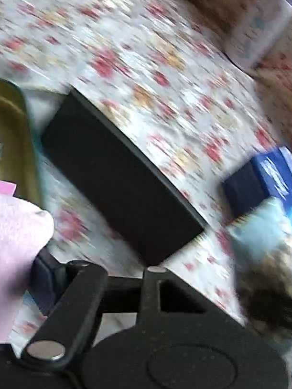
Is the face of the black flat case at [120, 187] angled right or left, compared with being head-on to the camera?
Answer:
Left.
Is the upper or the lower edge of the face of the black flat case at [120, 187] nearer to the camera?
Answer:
Upper.
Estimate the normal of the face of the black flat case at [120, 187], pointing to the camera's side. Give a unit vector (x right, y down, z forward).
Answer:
[-0.33, 0.39, -0.86]
